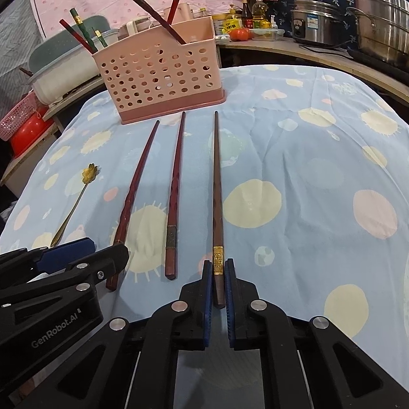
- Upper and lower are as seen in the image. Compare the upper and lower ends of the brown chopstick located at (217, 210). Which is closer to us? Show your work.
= Ends: upper (215, 111); lower (219, 308)
Axis, lower to upper (right, down, forward): x=0.03, y=-0.76, z=0.65
Result: the lower end
